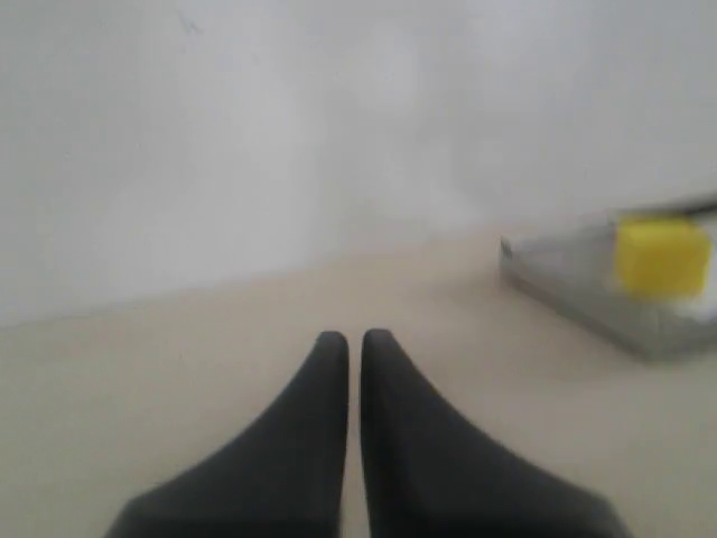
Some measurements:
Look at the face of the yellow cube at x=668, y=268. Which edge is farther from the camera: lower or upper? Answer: the lower edge
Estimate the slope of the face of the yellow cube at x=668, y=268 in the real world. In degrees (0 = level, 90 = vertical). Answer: 89 degrees
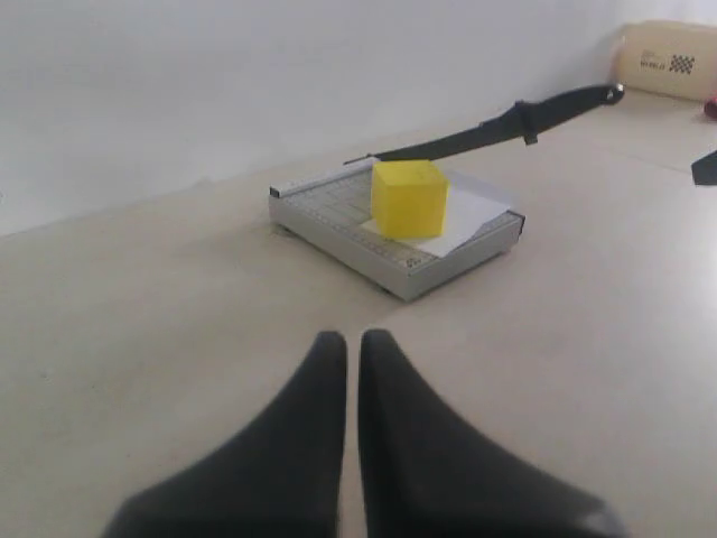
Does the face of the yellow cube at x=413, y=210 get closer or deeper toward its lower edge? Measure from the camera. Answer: deeper
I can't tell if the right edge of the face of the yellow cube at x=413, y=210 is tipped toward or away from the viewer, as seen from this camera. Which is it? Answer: away from the viewer
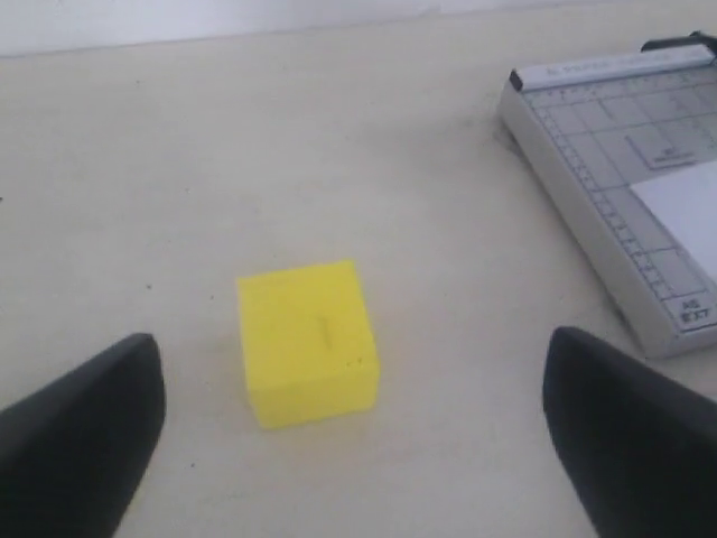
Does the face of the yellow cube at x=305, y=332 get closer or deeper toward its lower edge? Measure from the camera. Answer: closer
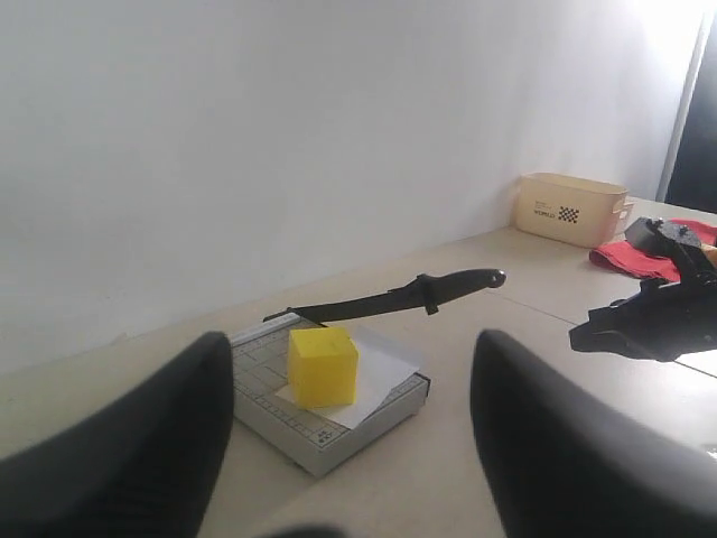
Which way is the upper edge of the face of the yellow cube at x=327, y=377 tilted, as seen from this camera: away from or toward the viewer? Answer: toward the viewer
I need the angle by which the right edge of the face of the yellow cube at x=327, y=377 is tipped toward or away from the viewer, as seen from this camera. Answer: 17 degrees away from the viewer
